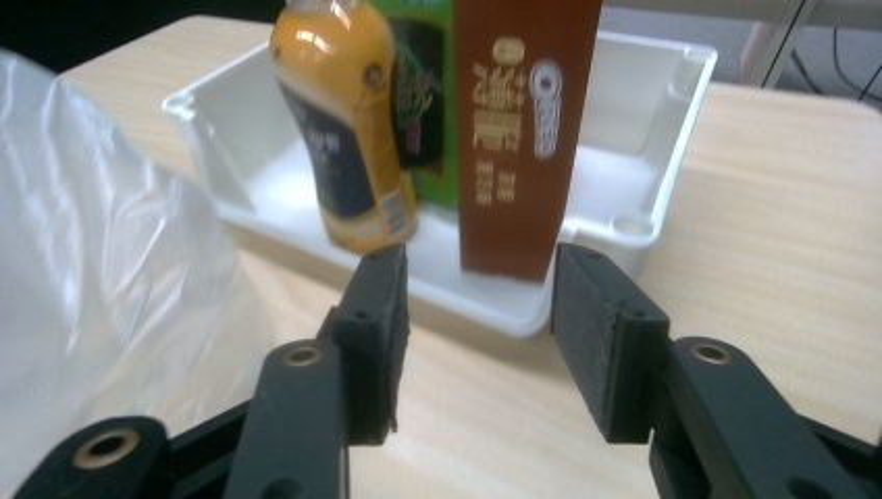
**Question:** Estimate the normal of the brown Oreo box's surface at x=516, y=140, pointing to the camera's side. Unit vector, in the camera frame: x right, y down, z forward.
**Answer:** x=-0.25, y=0.68, z=-0.69

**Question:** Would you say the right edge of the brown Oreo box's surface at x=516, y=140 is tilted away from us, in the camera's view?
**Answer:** no

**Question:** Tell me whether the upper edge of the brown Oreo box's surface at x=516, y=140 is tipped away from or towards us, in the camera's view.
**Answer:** towards

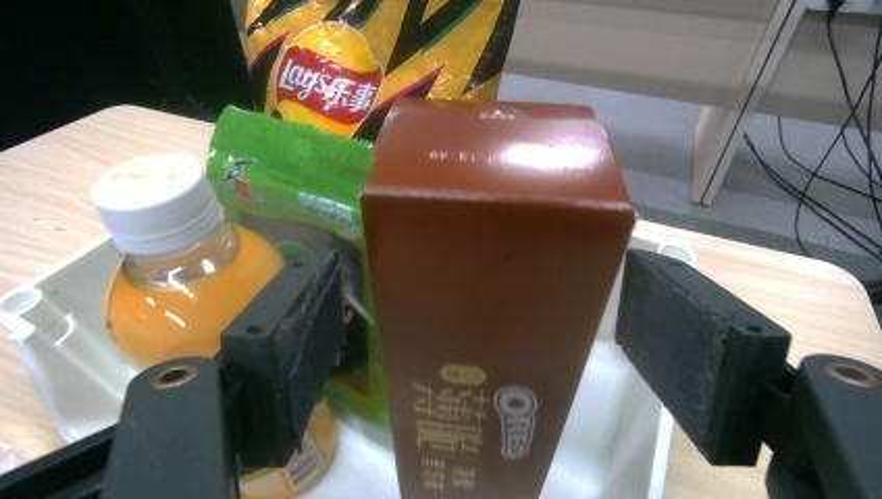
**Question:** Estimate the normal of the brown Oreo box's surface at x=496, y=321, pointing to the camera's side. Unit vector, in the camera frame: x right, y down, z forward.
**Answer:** x=-0.11, y=0.63, z=-0.77

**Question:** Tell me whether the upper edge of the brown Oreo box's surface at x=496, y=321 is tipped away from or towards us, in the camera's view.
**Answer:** towards

